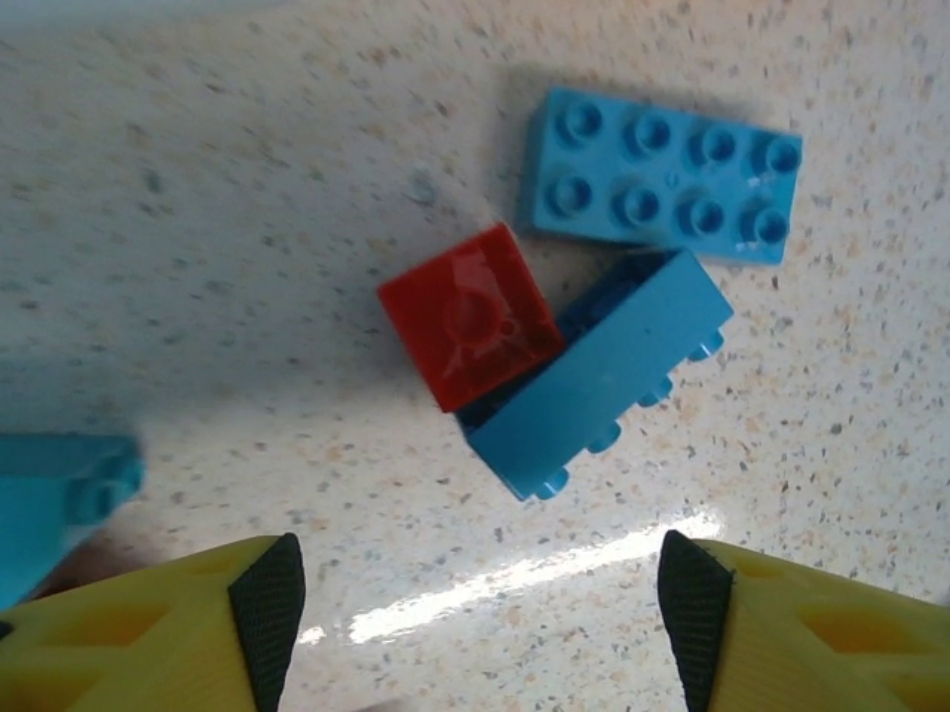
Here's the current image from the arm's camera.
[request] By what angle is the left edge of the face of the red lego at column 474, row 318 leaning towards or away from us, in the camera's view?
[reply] Towards by 7 deg.
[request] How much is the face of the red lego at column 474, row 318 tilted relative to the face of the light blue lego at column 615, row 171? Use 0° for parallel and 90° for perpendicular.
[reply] 1 deg.
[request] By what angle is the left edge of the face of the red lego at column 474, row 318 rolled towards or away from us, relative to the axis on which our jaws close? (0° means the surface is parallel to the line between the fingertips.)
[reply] Towards by 8 deg.
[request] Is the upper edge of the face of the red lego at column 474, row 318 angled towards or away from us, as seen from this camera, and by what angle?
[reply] Towards by 2 deg.
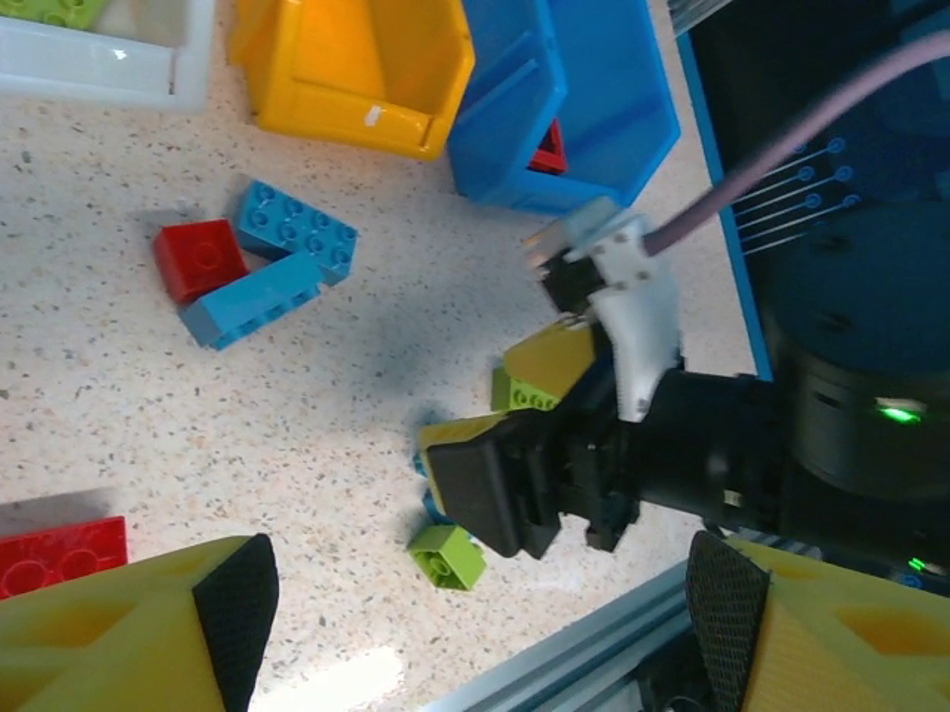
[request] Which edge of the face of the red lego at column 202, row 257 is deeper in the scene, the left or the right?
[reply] Right.
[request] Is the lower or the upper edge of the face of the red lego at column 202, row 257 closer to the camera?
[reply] Lower.
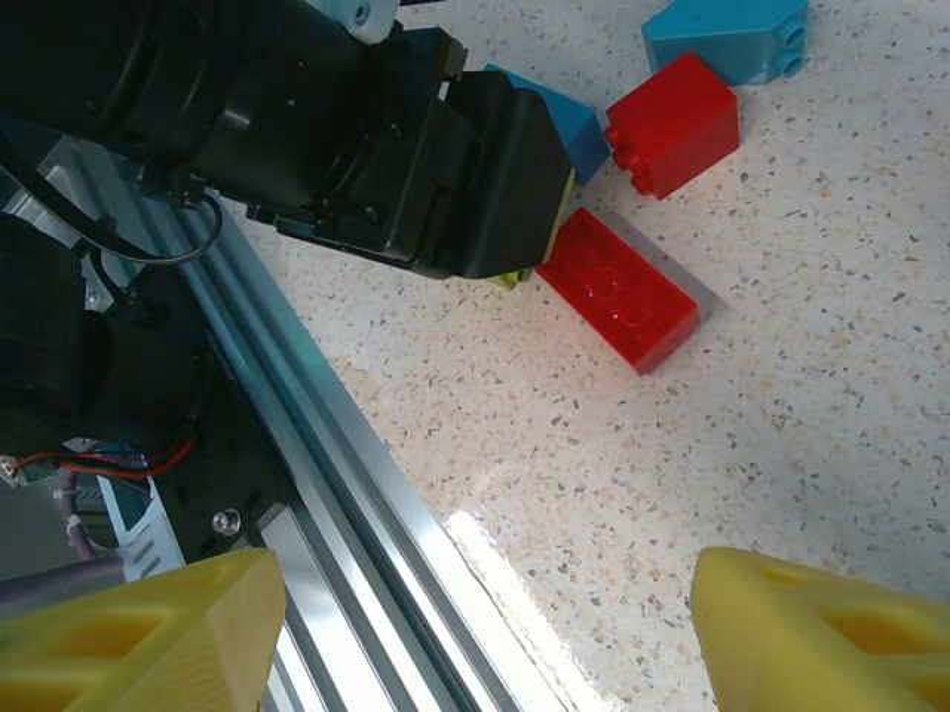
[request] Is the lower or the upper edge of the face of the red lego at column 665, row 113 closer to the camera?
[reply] Lower.
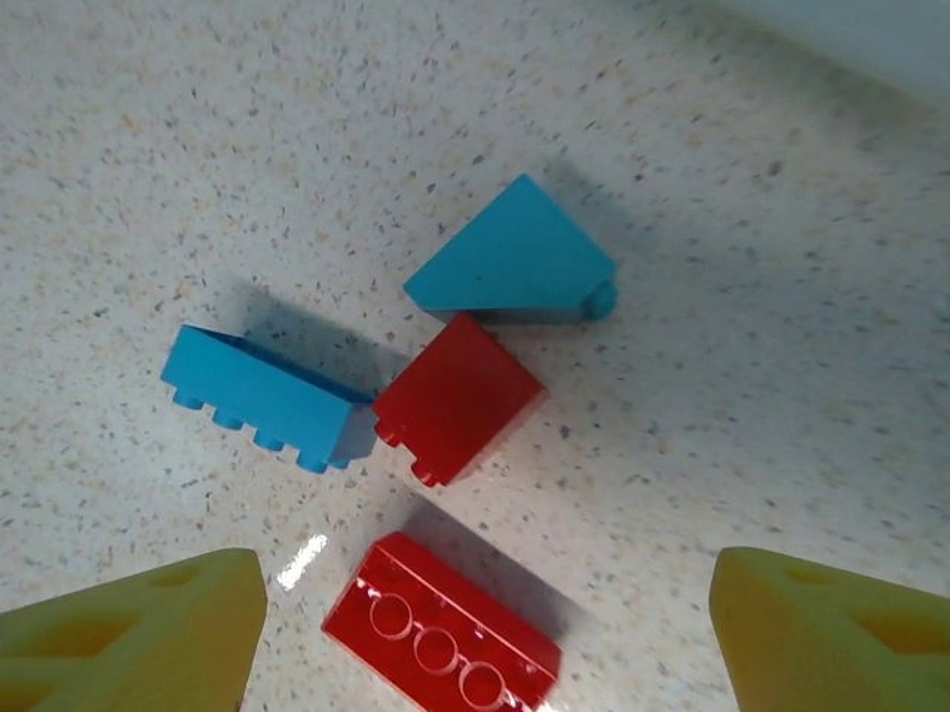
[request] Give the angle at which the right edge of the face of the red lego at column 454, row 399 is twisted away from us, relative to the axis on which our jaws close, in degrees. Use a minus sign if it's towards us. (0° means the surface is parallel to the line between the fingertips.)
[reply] -9
